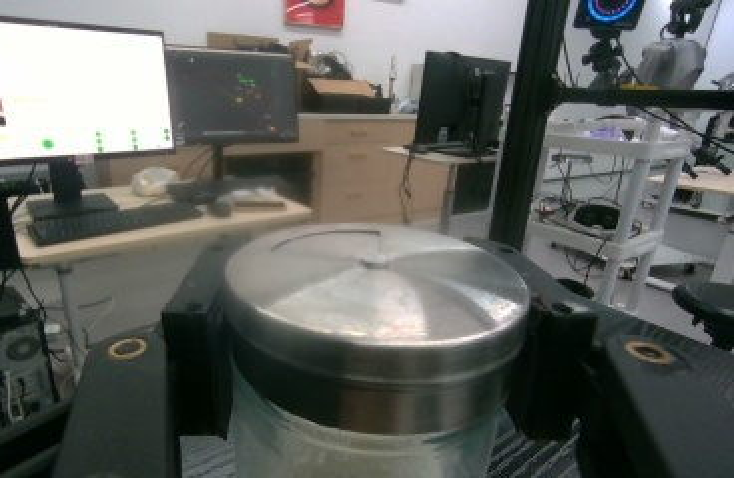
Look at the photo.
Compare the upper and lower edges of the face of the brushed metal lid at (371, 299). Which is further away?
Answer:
upper
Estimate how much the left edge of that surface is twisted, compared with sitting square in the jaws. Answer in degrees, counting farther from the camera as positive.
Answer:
-1
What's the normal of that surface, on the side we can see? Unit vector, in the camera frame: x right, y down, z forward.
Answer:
(0.07, -0.93, -0.36)
